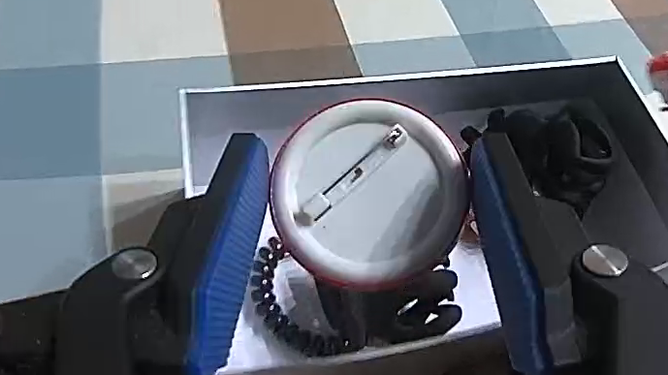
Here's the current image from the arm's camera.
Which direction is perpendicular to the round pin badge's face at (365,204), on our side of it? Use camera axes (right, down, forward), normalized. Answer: (-0.07, -0.27, -0.96)
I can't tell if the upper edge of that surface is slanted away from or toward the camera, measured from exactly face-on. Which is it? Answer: away
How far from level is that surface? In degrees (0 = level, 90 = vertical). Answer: 19°
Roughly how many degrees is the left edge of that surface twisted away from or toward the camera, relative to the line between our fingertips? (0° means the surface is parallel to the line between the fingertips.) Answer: 2° away
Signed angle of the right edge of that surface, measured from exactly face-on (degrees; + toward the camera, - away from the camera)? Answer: 1
